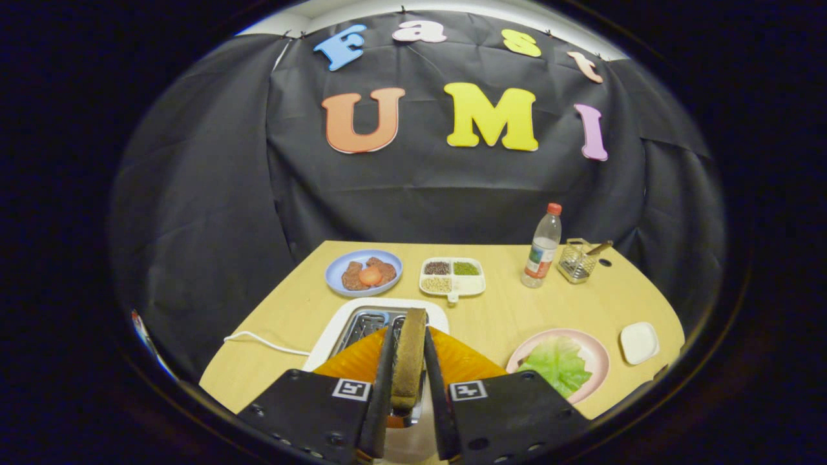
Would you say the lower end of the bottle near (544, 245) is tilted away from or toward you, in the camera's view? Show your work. Ends: lower (530, 287); upper (554, 203)
Axis, upper to lower (right, down, forward): x=-0.04, y=0.95, z=0.32
Result: away
